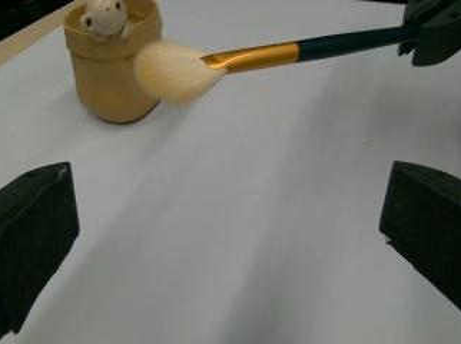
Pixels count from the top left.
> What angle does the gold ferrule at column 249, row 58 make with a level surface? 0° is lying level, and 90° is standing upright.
9°.
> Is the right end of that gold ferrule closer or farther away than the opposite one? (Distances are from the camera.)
Farther away.
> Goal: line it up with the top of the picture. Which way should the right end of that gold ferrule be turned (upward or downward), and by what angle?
Turn it 7° down.
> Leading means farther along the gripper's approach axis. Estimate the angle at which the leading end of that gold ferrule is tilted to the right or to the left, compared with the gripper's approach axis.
63° right.
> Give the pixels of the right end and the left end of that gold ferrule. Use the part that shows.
column 298, row 53 and column 201, row 64
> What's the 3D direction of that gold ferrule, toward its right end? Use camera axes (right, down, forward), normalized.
[0.86, -0.25, 0.46]
